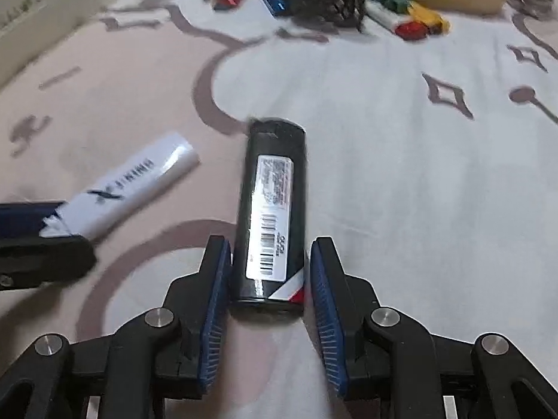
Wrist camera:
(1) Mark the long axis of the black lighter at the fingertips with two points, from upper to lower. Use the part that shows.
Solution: (279,119) and (265,310)
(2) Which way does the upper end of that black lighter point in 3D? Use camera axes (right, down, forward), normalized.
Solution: x=0.05, y=-0.85, z=0.52
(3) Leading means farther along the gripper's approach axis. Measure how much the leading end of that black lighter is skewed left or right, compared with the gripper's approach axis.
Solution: right by 4°
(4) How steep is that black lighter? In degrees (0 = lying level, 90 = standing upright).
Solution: 4°
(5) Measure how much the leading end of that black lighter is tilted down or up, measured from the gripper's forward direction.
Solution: up by 35°
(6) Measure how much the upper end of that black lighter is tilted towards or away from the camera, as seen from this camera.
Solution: away from the camera by 33°
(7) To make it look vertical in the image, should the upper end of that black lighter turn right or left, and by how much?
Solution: turn it left by 4°
